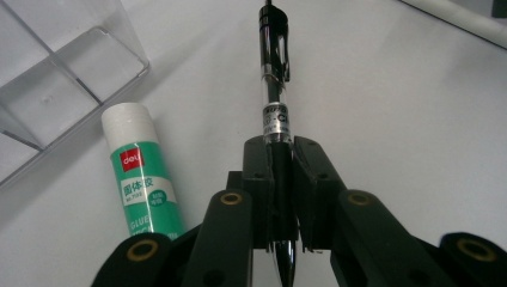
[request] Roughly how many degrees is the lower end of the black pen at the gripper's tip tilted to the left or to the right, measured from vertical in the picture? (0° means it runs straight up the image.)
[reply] Right by 4 deg.
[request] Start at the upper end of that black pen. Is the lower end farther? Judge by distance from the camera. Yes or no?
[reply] No.
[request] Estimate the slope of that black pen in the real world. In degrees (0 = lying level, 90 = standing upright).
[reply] 2 deg.
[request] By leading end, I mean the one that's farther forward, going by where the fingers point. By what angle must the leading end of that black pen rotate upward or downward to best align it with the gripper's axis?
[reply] Turn it down by 49 deg.
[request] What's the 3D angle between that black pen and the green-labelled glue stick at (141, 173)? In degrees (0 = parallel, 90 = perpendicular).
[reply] 22 deg.
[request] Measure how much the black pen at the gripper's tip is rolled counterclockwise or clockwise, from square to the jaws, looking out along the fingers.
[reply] CCW by 2 deg.
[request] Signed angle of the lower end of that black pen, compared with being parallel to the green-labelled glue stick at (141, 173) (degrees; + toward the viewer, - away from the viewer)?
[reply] 7
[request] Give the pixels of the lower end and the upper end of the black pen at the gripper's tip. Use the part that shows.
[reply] (288, 286) and (269, 0)
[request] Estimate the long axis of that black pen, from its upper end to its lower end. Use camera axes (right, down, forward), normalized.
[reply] [0.02, 0.92, -0.40]
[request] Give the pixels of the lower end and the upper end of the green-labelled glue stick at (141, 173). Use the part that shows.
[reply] (160, 244) and (122, 103)
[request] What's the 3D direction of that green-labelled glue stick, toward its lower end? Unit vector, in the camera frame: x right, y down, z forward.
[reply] [0.39, 0.86, -0.33]
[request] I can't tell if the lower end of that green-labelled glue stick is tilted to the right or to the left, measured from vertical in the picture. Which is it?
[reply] Right.
